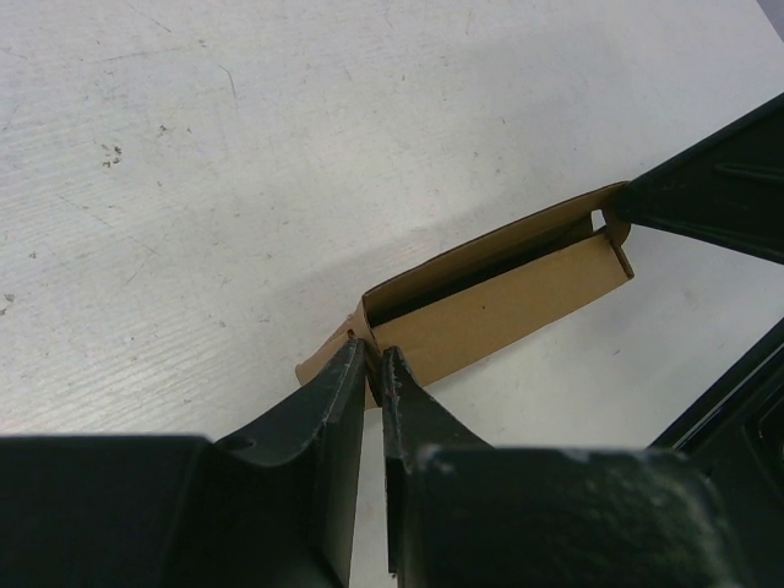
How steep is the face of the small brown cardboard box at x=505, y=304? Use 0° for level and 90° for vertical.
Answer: 16 degrees
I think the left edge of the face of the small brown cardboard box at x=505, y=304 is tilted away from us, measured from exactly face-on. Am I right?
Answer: no
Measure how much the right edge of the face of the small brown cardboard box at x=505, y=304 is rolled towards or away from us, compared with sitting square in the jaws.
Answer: away by 26 degrees
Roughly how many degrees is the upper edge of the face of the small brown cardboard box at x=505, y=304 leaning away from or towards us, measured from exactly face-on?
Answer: 0 degrees
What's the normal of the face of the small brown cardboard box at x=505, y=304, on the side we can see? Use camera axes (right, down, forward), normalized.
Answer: (0.44, -0.01, -0.90)
